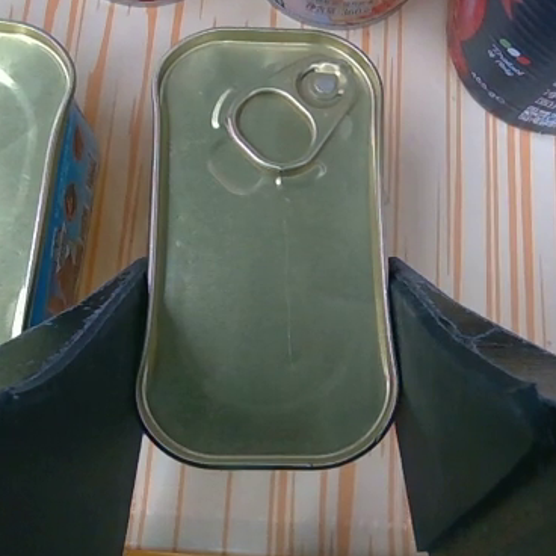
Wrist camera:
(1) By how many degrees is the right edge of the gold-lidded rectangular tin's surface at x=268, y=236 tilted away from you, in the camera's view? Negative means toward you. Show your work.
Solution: Normal (right, down, forward): (0.02, -0.14, -0.99)
Result: 0
